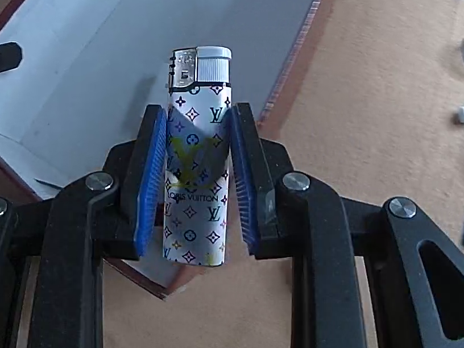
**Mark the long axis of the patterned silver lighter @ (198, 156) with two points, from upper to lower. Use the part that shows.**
(204, 45) and (191, 266)

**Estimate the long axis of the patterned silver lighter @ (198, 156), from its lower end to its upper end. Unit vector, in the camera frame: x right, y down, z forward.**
(0.04, -1.00, -0.08)

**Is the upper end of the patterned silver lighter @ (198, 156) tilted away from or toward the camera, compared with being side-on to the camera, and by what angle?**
Toward by 2°

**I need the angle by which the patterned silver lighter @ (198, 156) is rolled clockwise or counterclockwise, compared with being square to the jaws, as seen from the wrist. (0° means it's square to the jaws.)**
Clockwise by 4°

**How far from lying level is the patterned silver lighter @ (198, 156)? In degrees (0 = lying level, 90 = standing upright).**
14°

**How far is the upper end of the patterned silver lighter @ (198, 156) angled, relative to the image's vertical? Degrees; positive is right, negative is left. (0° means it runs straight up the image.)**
3

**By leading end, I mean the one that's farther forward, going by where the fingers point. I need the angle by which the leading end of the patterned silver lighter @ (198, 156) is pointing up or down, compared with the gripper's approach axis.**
Up by 56°

